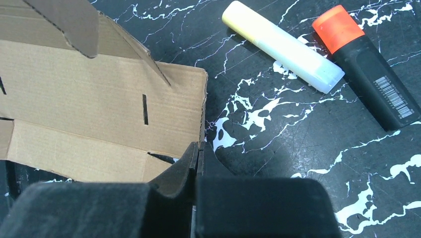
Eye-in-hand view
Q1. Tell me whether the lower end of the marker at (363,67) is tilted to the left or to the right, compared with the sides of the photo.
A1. right

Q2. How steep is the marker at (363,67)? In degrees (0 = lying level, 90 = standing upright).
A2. 4°

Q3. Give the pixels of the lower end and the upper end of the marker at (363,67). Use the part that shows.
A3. (404,126) and (325,12)

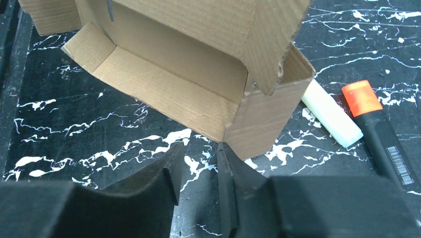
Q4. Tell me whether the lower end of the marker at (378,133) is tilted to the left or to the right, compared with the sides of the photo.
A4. right

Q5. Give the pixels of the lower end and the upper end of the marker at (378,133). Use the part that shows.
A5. (406,191) and (354,82)

